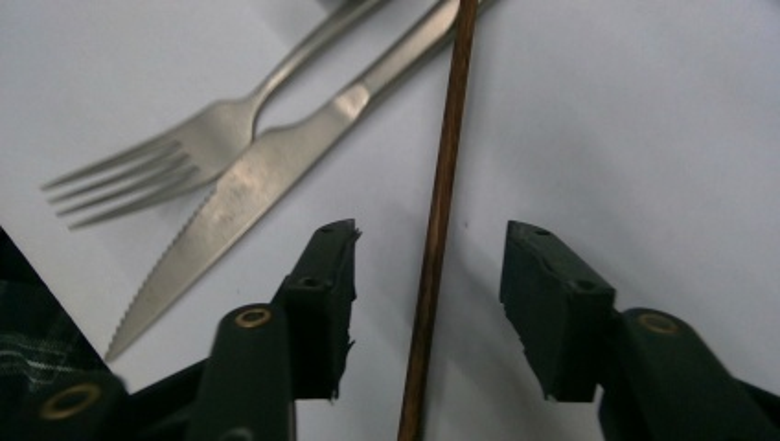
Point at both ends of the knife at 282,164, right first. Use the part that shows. 457,1 and 90,346
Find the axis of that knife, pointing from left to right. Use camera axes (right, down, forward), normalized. x=0.74, y=-0.67, z=-0.05
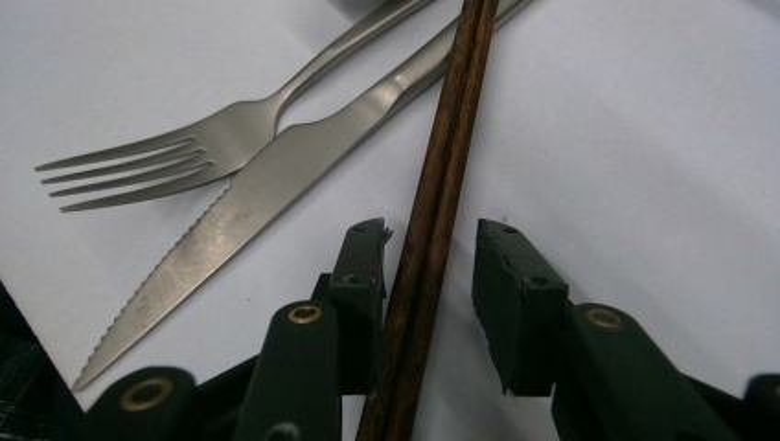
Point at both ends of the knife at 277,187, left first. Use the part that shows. 57,377 and 461,29
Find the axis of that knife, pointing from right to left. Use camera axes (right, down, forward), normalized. x=-0.73, y=0.67, z=-0.13
